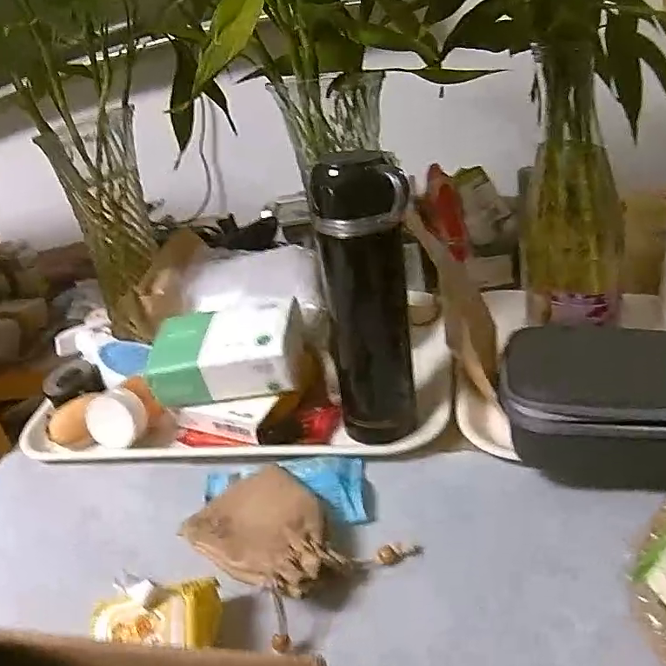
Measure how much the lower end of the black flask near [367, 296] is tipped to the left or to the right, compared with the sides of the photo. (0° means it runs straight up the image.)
7 deg right

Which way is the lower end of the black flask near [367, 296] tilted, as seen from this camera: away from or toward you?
away

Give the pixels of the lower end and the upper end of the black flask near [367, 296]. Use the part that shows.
[381, 443] and [348, 151]

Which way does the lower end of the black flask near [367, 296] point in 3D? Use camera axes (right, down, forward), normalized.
(0.12, 0.88, 0.47)

